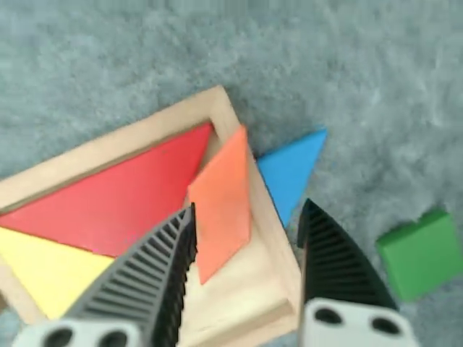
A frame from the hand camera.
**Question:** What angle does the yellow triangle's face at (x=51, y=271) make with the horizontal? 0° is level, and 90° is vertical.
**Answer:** 1 degree

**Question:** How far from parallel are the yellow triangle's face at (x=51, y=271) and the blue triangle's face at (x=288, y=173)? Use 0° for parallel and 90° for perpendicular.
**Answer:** 4 degrees

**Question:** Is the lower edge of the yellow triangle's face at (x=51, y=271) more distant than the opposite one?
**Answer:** yes

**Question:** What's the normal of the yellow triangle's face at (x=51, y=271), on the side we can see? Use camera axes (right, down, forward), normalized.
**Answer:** x=0.08, y=0.32, z=-0.94

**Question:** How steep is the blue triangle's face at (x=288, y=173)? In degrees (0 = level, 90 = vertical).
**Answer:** 4 degrees

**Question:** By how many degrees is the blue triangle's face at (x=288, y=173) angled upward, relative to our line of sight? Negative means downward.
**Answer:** -22

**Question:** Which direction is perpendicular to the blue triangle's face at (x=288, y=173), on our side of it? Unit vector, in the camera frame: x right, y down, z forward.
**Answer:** x=0.04, y=0.36, z=-0.93

